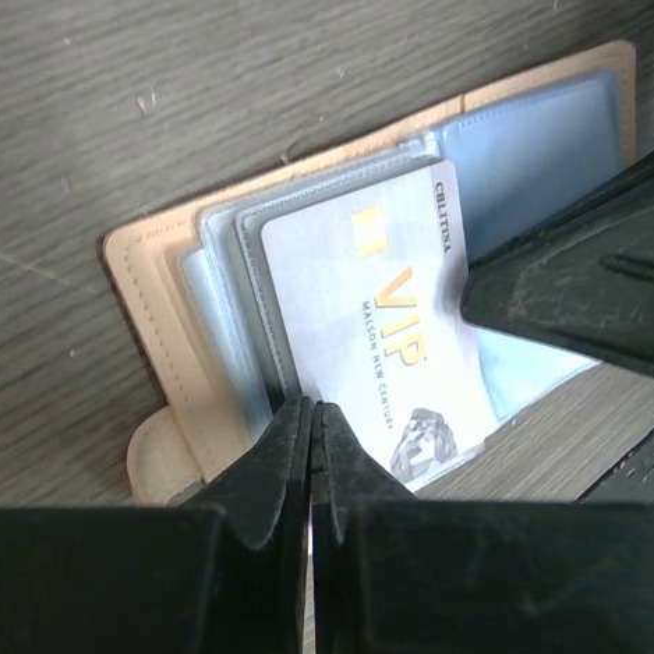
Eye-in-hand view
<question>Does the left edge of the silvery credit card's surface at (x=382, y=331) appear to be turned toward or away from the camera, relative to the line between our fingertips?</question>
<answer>toward the camera</answer>
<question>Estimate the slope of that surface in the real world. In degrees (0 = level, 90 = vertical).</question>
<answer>4 degrees</answer>
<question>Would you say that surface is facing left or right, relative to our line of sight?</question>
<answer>right</answer>
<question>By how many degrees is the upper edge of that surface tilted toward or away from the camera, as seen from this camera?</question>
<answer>toward the camera by 14 degrees</answer>
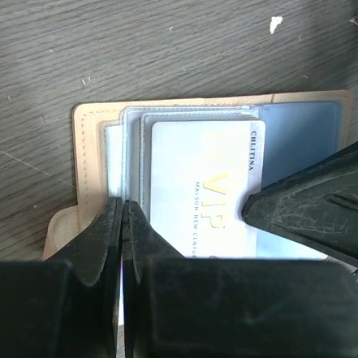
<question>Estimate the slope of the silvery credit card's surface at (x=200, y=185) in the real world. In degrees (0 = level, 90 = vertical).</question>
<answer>12 degrees</answer>
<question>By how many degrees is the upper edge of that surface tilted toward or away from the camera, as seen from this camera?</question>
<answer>toward the camera by 15 degrees</answer>
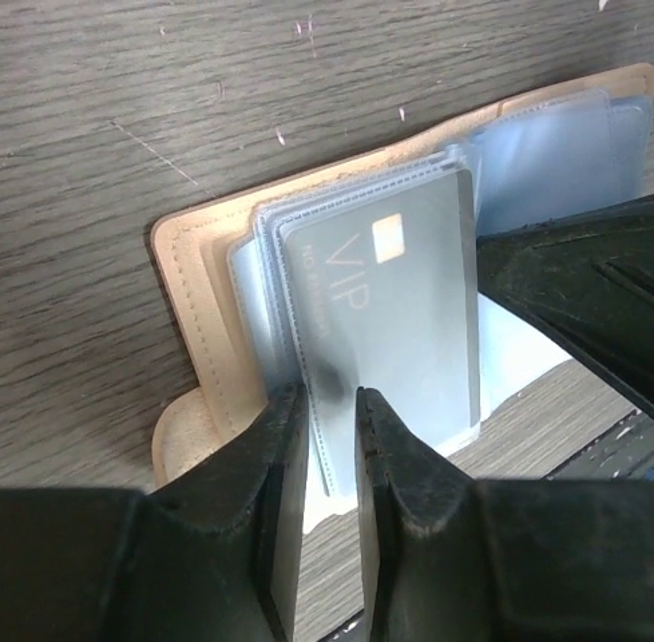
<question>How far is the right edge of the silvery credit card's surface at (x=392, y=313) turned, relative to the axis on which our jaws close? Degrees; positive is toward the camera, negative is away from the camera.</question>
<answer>-31</answer>
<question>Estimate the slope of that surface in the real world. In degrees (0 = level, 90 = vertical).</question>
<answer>4 degrees</answer>
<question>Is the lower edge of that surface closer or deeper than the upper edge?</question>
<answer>deeper</answer>
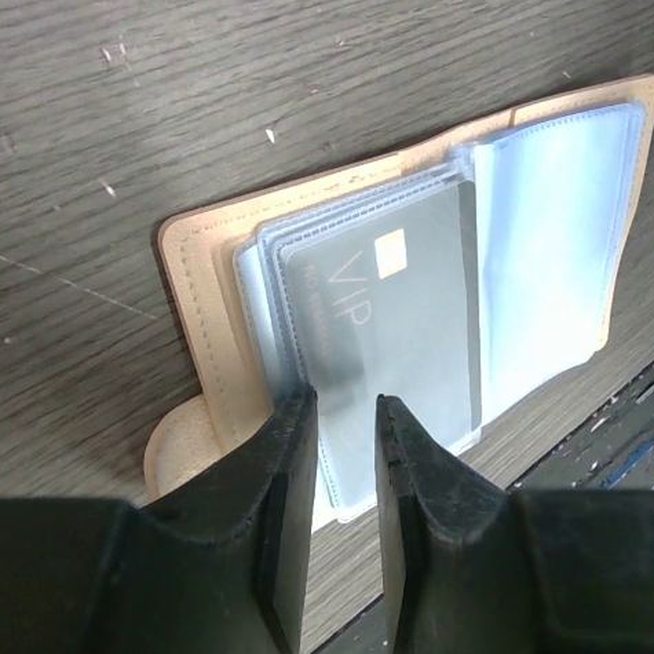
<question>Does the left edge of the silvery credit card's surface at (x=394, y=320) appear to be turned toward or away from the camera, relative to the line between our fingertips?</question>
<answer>toward the camera</answer>
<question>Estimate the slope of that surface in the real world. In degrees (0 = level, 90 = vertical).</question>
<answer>1 degree</answer>
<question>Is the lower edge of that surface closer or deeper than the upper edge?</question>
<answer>deeper</answer>
